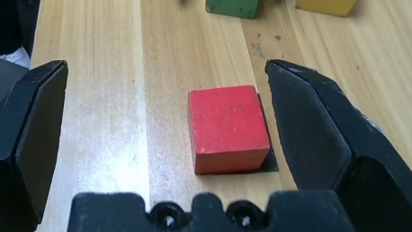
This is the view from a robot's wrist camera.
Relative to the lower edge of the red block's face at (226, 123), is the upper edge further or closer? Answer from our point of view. Further
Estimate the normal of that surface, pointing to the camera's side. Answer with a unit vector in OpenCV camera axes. (0.07, -0.41, -0.91)
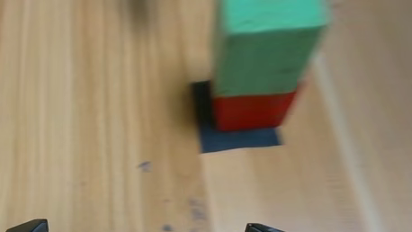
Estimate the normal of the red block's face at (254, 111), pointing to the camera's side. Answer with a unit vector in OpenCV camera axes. (0.11, 0.83, -0.55)
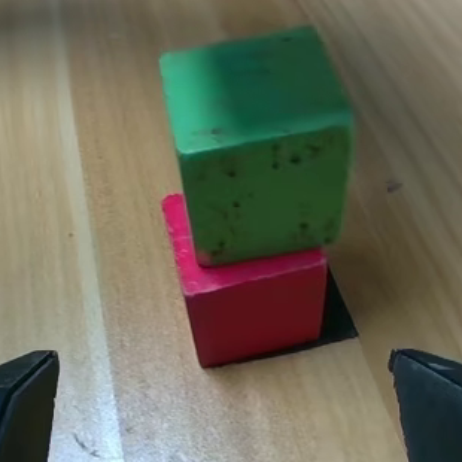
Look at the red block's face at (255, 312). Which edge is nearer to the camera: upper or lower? The upper edge
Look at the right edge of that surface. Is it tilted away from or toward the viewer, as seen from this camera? Away from the viewer
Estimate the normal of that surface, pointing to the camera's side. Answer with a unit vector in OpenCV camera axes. (0.24, 0.67, -0.71)
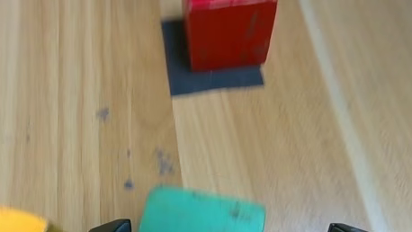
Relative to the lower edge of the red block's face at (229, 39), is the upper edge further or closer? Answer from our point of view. Closer
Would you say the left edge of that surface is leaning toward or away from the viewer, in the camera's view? Toward the viewer
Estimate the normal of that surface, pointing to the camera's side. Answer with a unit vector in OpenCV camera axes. (0.15, 0.79, -0.60)
